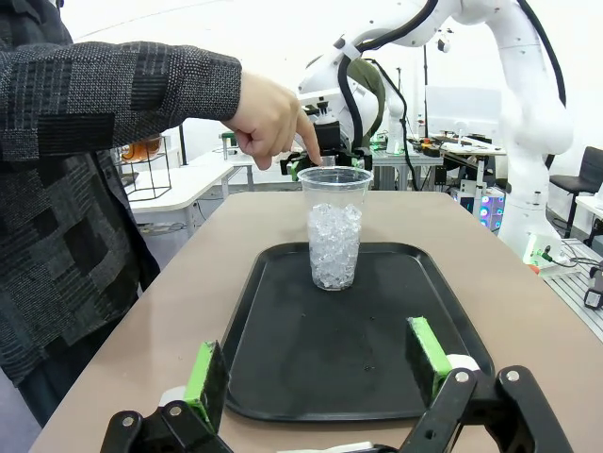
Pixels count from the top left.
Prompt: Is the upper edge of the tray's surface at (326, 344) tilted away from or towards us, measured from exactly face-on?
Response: away from us

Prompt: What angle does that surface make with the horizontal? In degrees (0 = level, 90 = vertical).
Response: 0 deg

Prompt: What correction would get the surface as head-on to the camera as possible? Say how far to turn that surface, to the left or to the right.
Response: 0 deg

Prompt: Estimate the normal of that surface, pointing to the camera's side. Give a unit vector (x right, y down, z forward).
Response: (-0.04, -0.93, -0.36)

